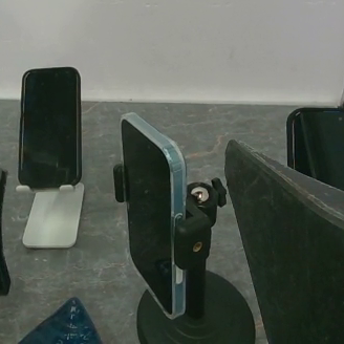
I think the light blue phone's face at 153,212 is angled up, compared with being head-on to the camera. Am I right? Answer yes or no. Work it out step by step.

Normal (right, down, forward): [-0.85, 0.30, -0.44]
Result: No

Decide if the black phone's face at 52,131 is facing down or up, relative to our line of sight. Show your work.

Normal (right, down, forward): [0.02, -0.11, -0.99]
Result: Up

